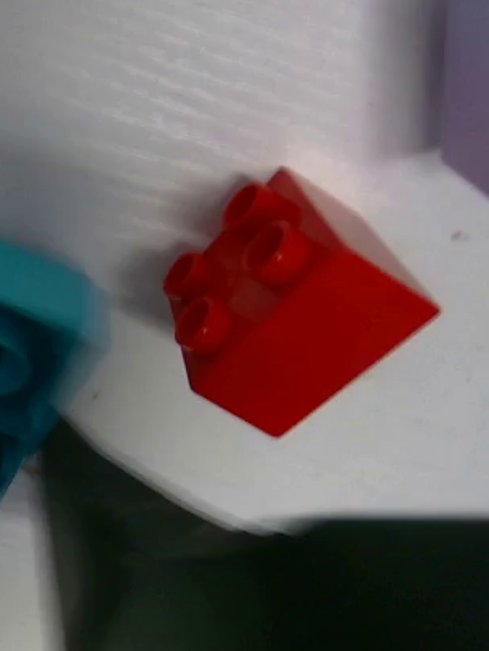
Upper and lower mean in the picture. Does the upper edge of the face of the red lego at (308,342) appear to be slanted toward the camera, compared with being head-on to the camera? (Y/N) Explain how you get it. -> Normal (right, down, forward): x=0.17, y=0.53, z=-0.83
Result: Y
